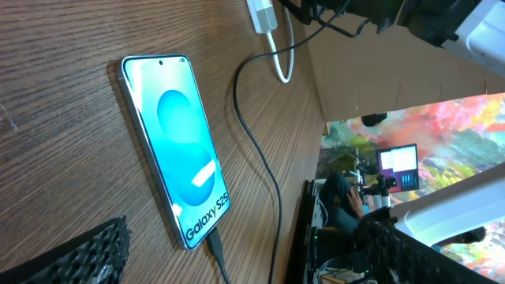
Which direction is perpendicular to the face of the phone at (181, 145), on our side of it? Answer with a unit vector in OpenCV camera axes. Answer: [0.88, -0.11, -0.45]
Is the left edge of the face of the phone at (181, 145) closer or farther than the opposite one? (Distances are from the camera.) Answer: closer
